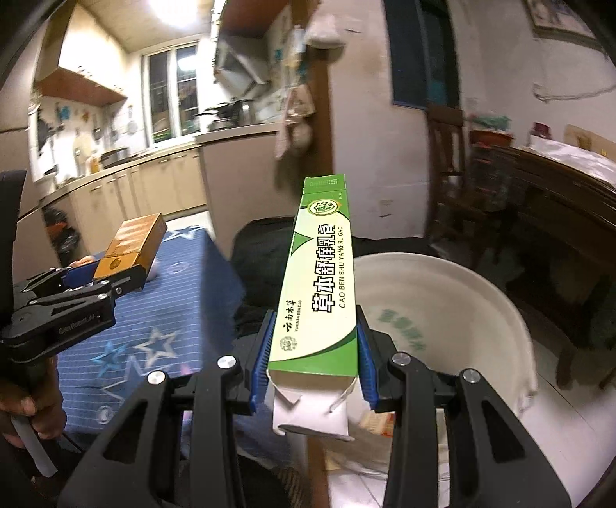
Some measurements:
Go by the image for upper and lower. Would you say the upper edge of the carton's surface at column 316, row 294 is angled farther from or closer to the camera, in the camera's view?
farther
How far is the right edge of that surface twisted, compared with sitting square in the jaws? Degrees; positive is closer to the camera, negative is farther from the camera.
3
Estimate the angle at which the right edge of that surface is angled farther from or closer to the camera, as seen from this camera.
closer by 3 degrees
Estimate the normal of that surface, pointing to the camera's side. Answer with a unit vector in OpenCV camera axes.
[-0.07, -0.72, -0.69]
